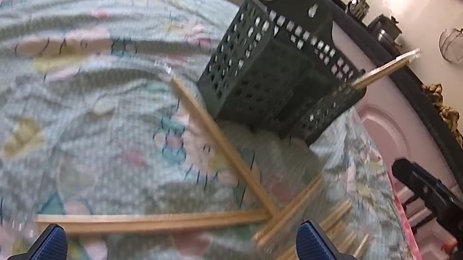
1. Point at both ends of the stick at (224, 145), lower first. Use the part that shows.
(275, 214) and (172, 78)
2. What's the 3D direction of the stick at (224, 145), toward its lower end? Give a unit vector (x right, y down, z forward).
[0.60, 0.75, -0.28]
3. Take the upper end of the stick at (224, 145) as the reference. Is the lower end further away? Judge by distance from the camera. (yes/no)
no
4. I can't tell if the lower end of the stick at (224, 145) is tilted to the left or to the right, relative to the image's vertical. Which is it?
right
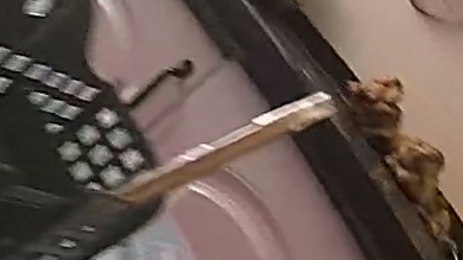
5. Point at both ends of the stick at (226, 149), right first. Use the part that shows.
(333, 95) and (116, 201)
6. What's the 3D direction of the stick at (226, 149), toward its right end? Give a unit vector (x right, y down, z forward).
[0.91, -0.42, 0.07]
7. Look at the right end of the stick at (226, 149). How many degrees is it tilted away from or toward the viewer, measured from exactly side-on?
away by 3°
